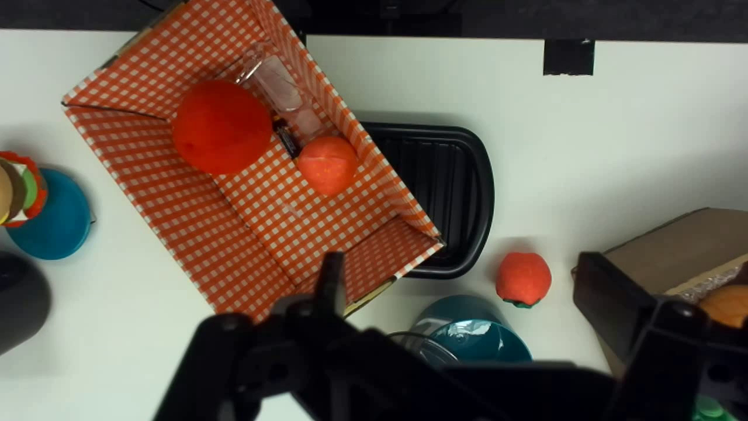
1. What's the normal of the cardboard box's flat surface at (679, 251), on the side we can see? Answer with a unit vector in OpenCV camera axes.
(-0.42, -0.90, -0.13)
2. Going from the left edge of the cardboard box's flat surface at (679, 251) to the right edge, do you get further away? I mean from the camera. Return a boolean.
False
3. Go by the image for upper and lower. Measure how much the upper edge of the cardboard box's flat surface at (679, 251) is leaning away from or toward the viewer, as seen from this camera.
64° away.
